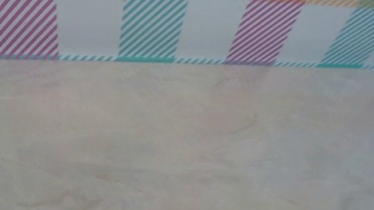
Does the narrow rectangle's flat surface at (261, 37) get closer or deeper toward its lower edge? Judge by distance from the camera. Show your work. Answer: Normal (right, down, forward): (0.31, 0.58, -0.75)
Result: Deeper.
